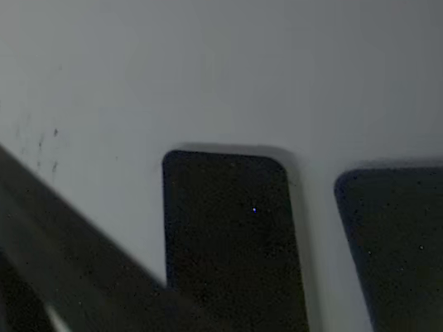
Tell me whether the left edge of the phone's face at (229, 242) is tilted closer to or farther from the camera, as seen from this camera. farther
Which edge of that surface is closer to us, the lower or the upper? lower
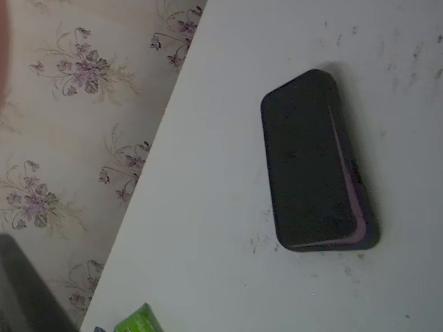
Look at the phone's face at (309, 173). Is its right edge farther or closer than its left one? closer
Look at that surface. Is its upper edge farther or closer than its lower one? farther
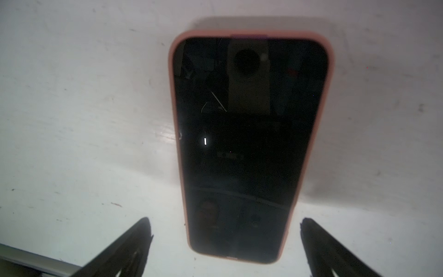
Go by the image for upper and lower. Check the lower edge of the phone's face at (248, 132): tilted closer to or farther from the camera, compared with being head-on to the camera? farther
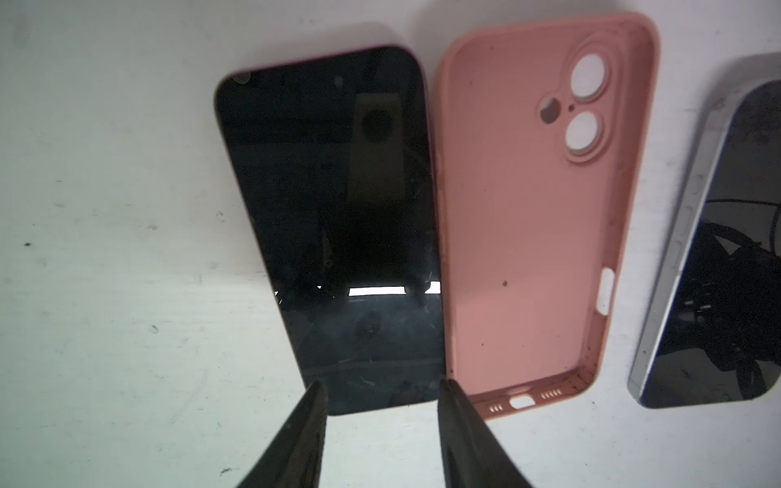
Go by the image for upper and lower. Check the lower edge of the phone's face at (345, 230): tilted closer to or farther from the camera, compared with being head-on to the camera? farther
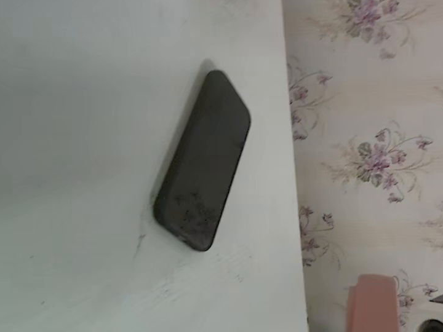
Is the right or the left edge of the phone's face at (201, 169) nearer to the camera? left
